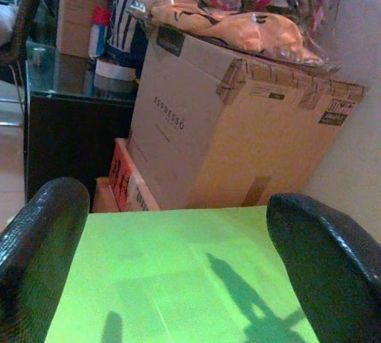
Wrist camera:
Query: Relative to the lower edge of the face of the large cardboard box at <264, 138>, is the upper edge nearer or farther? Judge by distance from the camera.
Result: nearer
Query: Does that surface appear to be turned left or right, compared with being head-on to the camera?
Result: right
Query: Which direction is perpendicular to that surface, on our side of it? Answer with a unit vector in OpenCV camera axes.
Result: [0.45, 0.56, -0.69]
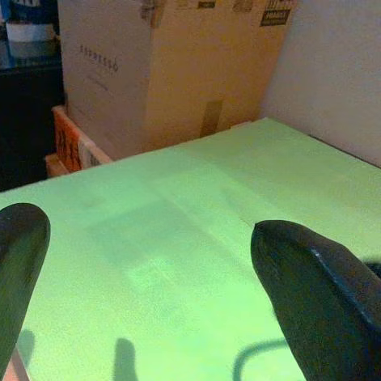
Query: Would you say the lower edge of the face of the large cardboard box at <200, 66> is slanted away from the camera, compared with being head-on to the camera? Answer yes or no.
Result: yes
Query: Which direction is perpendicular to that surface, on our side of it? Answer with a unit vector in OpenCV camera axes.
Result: [0.64, 0.54, -0.54]
